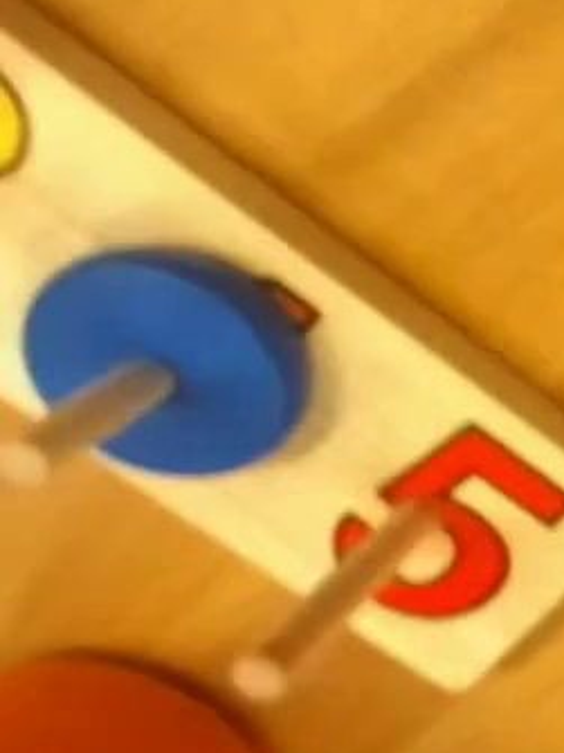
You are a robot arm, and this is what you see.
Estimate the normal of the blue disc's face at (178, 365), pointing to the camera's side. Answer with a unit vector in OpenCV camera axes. x=-0.44, y=0.36, z=-0.83
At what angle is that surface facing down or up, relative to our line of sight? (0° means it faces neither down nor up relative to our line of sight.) Down by 24 degrees.
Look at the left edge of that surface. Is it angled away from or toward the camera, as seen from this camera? Away from the camera.
